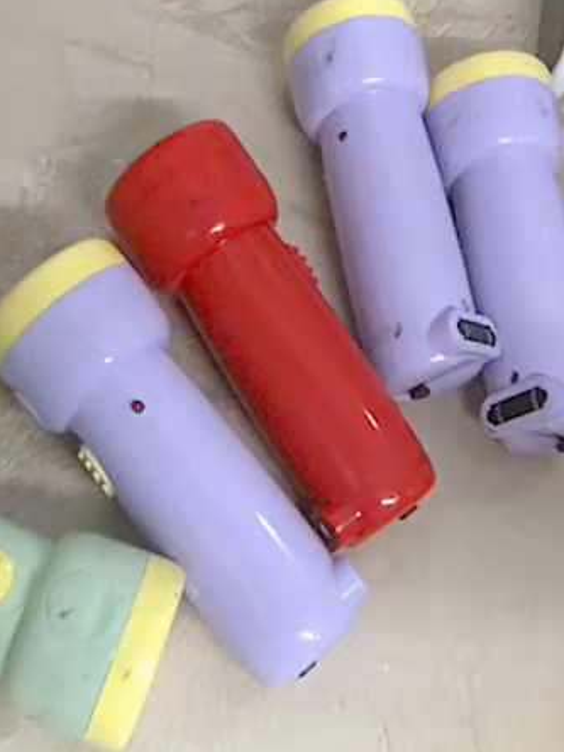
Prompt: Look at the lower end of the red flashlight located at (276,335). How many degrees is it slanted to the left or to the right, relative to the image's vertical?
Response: 32° right

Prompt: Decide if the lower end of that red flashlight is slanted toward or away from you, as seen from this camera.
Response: Toward

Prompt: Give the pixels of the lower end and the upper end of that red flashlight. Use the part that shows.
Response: (393,523) and (157,142)

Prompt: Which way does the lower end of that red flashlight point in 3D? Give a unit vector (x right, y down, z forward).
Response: [0.55, 0.83, -0.12]

